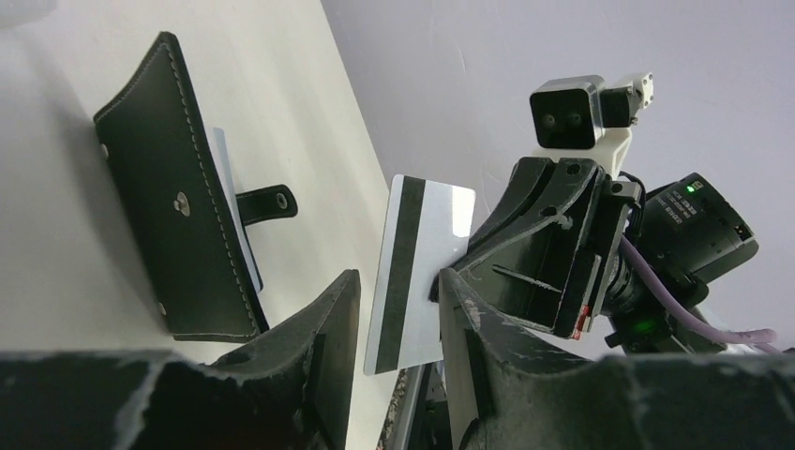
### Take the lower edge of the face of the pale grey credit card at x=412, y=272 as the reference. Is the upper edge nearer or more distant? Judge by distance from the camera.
Nearer

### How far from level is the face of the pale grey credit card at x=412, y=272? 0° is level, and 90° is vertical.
43 degrees

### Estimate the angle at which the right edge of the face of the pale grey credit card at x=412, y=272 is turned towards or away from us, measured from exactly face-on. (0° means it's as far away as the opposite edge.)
41 degrees away

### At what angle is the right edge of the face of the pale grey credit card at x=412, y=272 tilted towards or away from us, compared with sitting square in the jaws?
39 degrees away

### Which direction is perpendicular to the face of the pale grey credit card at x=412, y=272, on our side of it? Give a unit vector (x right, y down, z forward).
x=0.62, y=0.14, z=-0.77

